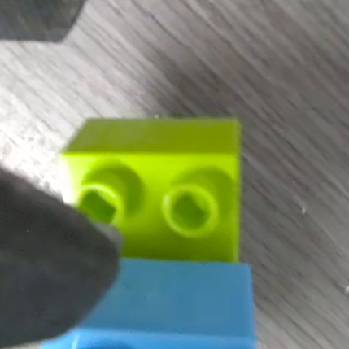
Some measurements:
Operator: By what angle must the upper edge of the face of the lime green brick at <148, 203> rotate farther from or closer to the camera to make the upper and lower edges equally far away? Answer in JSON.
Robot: {"turn": "farther", "degrees": 17}
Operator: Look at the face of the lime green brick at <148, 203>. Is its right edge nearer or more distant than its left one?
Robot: nearer
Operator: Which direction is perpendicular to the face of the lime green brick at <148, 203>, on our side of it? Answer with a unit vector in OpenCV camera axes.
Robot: (-0.09, 0.25, -0.96)
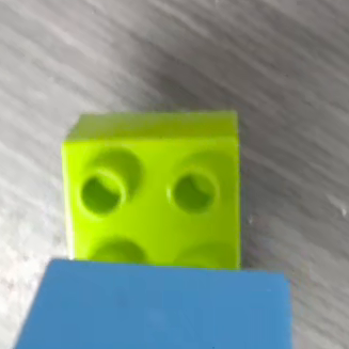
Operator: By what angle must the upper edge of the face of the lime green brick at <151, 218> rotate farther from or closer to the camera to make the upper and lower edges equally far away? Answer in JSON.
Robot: {"turn": "farther", "degrees": 24}
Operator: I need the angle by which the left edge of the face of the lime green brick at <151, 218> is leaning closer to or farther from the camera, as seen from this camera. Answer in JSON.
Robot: {"direction": "closer", "degrees": 1}
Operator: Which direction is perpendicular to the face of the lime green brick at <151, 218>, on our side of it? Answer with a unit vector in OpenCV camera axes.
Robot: (0.05, 0.35, -0.93)
